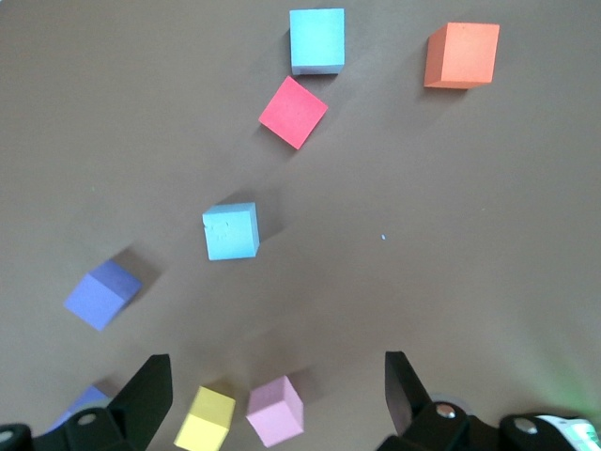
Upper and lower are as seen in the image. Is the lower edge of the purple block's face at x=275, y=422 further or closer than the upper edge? Further
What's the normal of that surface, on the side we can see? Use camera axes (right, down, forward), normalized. [-0.03, 0.24, -0.97]
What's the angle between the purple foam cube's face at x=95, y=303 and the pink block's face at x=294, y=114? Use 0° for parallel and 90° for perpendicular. 2°
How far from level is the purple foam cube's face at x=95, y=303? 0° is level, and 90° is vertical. 2°
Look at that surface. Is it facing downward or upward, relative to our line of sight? Downward
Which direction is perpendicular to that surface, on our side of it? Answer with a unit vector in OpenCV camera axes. [0.03, 0.24, -0.97]
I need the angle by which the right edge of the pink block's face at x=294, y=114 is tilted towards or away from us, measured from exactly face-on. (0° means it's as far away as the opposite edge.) 1° towards us
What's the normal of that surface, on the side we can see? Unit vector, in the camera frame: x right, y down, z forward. [0.00, 0.25, -0.97]
